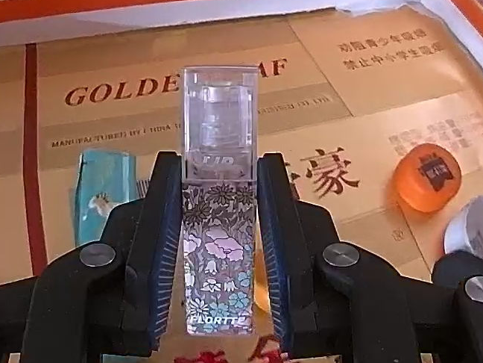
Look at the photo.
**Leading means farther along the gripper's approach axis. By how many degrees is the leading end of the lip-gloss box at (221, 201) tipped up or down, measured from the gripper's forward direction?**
45° up.

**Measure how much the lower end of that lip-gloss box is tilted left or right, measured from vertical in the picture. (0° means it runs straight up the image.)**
1° left.

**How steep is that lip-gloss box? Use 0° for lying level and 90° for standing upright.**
18°.

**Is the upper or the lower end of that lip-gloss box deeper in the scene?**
Upper.

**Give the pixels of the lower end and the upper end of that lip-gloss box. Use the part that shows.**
(219, 336) and (223, 65)

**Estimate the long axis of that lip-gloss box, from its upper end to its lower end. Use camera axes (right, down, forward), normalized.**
(0.00, 0.97, -0.23)

